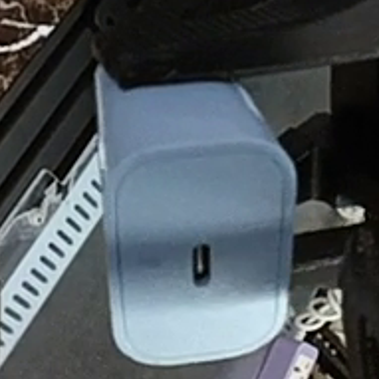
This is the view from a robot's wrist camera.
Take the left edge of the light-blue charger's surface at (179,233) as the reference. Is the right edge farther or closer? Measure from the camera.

farther

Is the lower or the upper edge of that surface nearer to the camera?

the upper edge

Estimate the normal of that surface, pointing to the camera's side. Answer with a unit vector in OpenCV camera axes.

[0.20, 0.51, -0.84]

